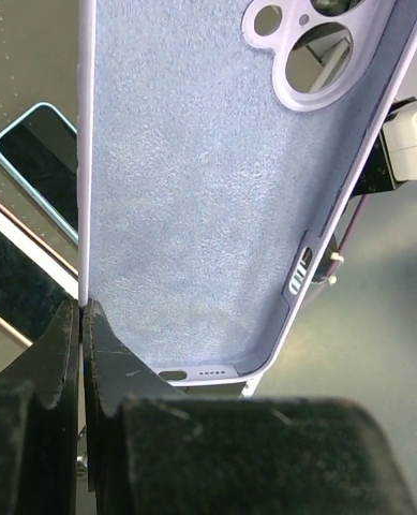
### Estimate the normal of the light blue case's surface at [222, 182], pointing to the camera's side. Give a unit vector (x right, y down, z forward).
[0.28, 0.61, -0.74]

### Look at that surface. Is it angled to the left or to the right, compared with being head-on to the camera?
right

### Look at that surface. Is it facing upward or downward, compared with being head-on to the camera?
down

